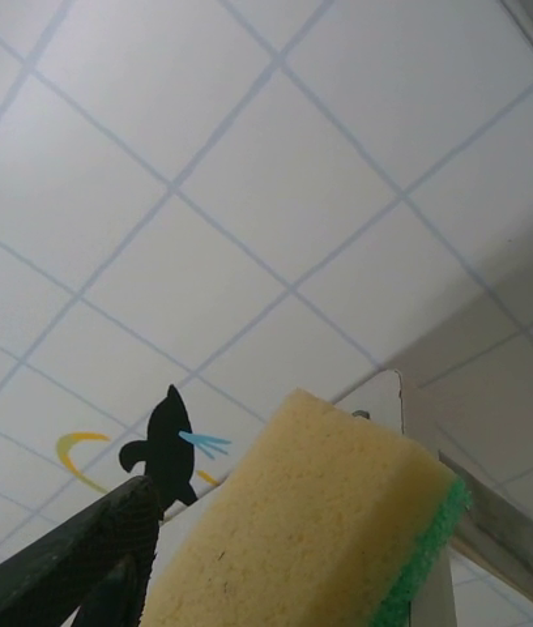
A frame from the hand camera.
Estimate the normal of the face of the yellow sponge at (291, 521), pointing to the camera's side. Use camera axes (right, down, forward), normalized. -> [-0.72, -0.59, -0.36]
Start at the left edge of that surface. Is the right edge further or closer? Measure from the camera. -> Closer
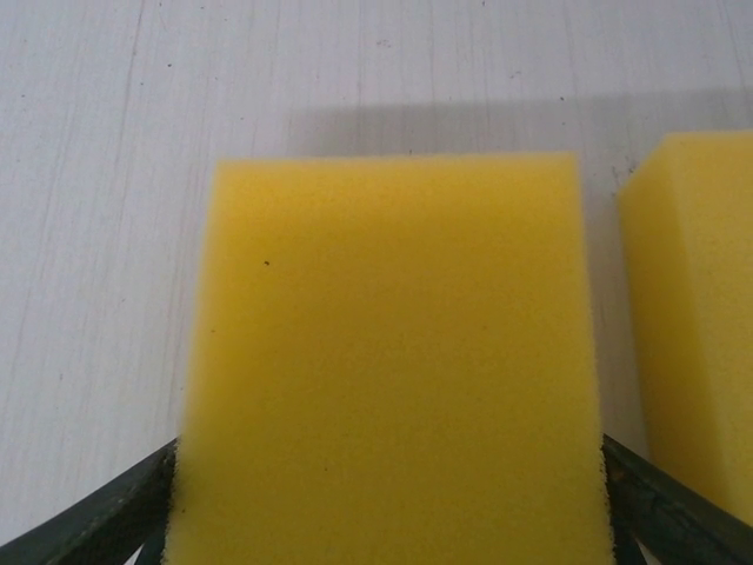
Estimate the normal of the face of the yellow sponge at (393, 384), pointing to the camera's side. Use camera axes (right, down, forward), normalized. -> [-0.05, -0.25, -0.97]
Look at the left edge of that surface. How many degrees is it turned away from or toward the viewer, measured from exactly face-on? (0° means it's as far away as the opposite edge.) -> Away by 1°
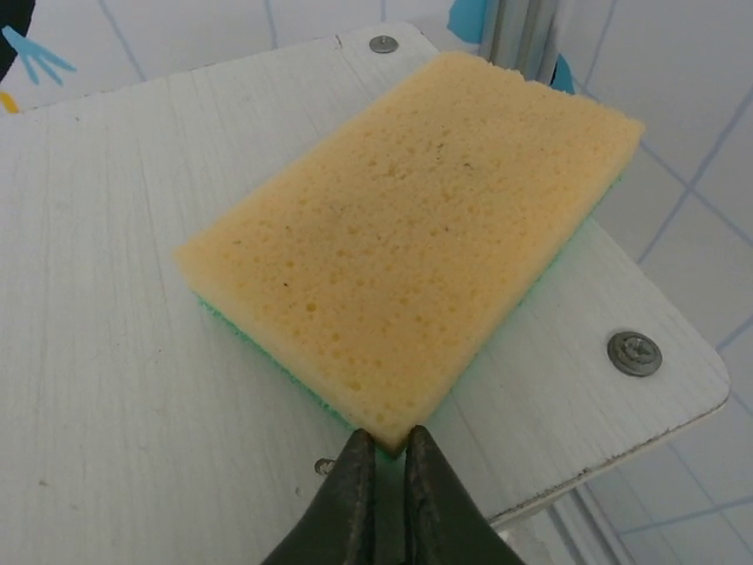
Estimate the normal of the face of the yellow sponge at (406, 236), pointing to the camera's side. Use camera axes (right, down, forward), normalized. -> [-0.04, -0.56, -0.83]
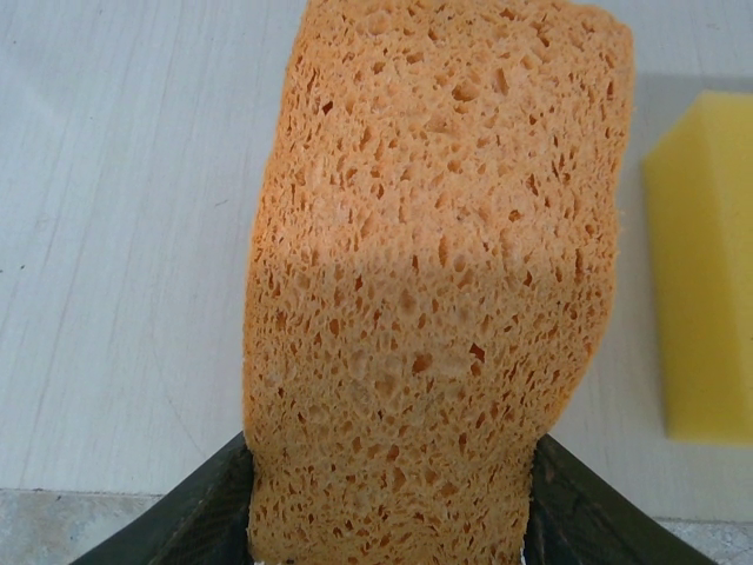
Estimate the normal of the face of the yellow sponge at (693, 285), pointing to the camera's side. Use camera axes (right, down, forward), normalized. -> [-1.00, -0.07, 0.01]
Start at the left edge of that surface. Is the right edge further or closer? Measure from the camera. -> Closer
